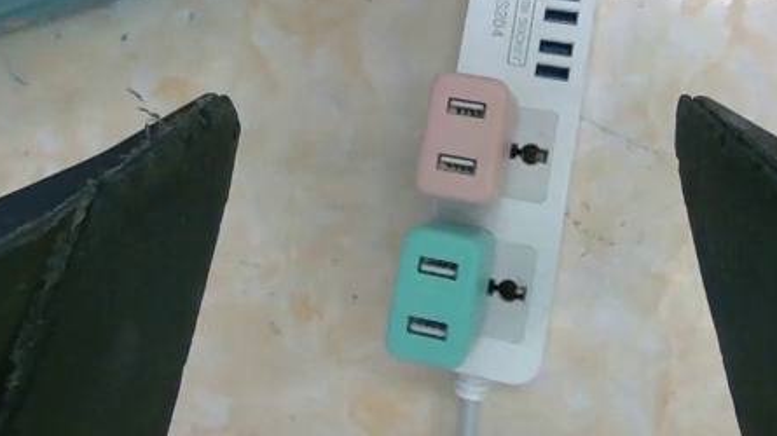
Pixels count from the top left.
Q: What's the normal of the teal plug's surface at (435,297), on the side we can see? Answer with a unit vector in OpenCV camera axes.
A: (-0.22, 0.03, -0.97)
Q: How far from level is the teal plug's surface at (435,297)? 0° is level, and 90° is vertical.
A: 2 degrees
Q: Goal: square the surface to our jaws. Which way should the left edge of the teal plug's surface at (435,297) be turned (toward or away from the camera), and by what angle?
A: turn it toward the camera by 8 degrees
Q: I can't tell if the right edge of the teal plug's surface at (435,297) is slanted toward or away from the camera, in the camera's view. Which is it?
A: toward
